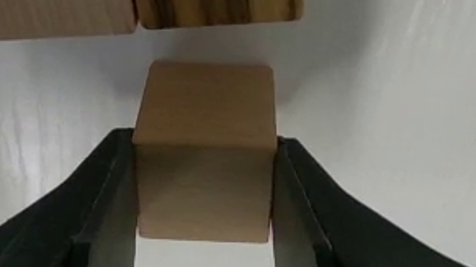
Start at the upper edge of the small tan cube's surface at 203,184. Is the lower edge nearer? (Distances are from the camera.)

no

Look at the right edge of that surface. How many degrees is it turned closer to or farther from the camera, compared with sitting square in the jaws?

4° closer

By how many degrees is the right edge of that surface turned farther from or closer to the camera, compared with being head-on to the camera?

5° closer

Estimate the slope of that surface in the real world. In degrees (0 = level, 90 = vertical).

4°

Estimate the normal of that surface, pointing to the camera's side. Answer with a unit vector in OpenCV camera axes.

(-0.03, 0.58, -0.81)

